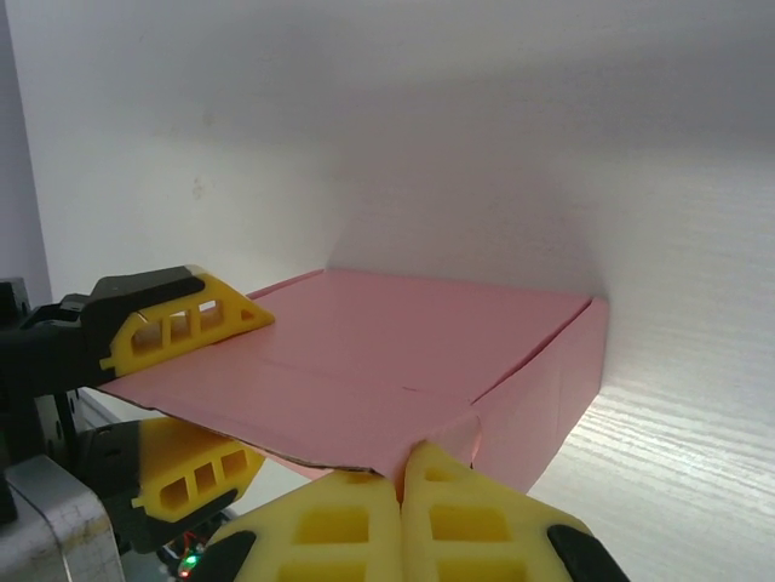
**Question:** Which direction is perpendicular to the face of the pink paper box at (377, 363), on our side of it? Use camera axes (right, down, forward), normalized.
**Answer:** [-0.07, -0.97, -0.24]

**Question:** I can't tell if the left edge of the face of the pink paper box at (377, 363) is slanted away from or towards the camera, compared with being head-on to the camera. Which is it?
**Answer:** Away.

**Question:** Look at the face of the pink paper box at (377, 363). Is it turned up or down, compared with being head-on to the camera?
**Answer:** Up.

